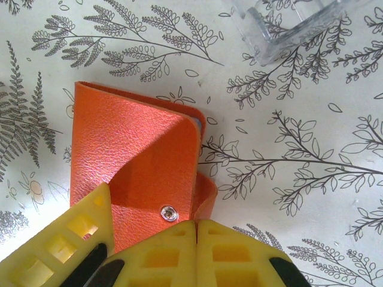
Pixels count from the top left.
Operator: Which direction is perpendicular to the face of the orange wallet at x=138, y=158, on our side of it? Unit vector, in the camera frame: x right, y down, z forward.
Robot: x=-0.42, y=0.21, z=-0.88
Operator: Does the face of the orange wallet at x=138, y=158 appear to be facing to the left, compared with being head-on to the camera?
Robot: Yes.
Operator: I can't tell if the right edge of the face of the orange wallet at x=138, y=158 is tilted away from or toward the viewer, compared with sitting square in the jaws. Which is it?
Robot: Toward.
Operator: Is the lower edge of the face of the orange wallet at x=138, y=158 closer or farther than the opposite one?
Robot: Farther.
